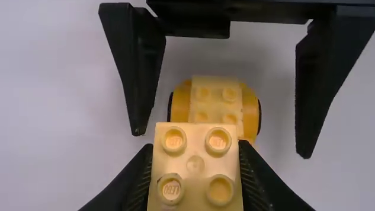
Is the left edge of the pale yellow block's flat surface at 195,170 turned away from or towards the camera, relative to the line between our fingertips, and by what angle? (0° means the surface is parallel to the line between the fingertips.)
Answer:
0 degrees.
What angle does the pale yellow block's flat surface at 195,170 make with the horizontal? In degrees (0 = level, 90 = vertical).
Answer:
2 degrees.
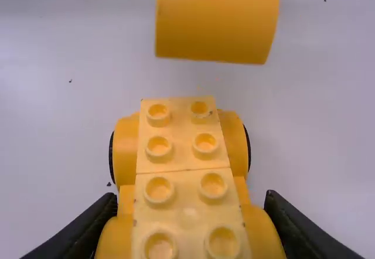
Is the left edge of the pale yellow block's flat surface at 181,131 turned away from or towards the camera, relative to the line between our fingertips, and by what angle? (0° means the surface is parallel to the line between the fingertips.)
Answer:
Towards the camera by 1 degree.
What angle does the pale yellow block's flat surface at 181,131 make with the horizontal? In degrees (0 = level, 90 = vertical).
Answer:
1 degree.
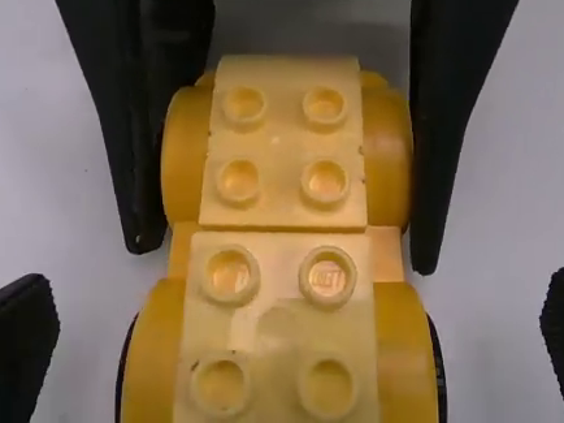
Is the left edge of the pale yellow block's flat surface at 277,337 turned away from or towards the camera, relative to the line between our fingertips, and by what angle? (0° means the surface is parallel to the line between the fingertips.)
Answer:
Away from the camera by 1 degree.
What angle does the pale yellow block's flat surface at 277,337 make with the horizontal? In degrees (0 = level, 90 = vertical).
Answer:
3 degrees.
